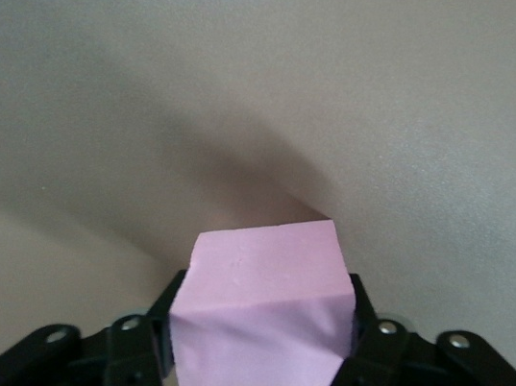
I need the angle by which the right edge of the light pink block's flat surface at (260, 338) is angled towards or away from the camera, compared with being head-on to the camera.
away by 1 deg
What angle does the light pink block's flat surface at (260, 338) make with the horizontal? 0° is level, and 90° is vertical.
4 deg
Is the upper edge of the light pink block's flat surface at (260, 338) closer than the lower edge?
yes
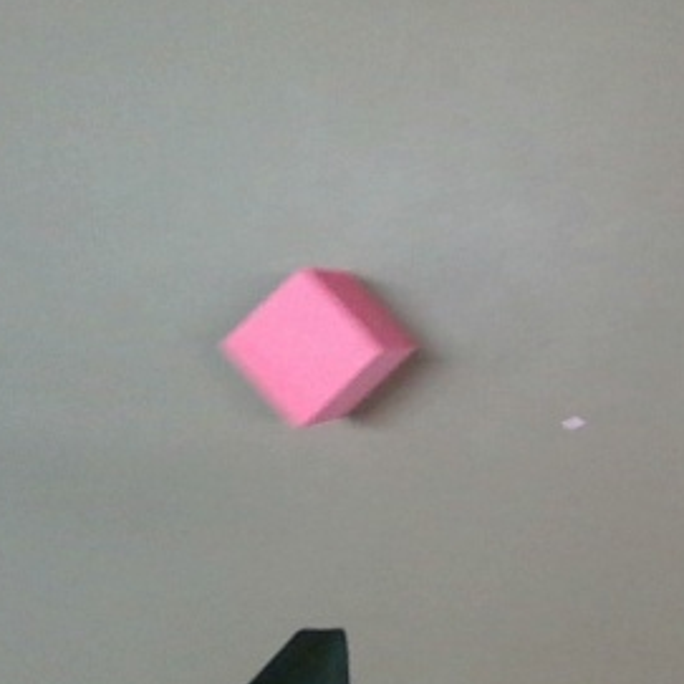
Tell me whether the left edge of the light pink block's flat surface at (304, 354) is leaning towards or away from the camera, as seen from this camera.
away
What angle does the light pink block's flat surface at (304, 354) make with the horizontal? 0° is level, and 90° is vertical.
6 deg
